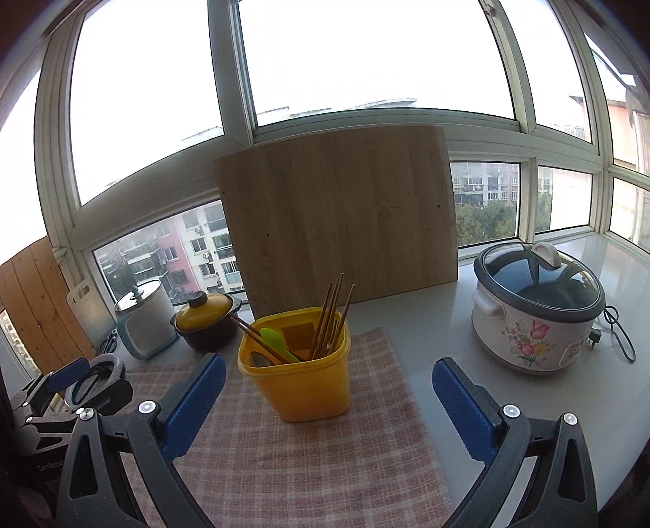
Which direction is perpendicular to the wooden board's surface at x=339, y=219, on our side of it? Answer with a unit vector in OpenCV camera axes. x=0.07, y=0.27, z=-0.96
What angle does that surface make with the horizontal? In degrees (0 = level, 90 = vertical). 83 degrees
